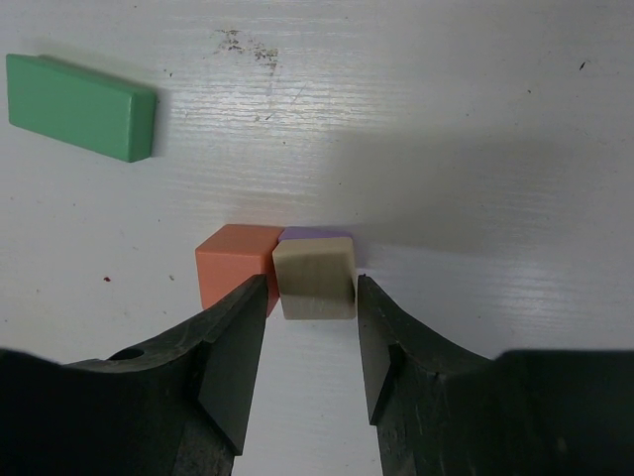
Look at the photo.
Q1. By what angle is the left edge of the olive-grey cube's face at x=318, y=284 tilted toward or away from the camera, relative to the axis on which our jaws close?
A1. 2° away from the camera

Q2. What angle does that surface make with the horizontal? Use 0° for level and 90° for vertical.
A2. 8°

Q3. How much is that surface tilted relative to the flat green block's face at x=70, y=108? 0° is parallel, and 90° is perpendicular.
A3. 9°

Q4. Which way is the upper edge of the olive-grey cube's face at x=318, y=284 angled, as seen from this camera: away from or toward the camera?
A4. Toward the camera

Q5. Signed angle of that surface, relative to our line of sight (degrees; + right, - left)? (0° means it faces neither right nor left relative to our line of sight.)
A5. -4

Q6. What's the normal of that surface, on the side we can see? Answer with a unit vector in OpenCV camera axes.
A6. (-0.07, 0.31, -0.95)

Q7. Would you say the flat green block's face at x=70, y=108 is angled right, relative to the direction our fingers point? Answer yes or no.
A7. No

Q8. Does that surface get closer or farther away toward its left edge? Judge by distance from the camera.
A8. Farther away

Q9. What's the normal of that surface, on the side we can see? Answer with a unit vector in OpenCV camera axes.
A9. (-0.21, 0.35, -0.91)

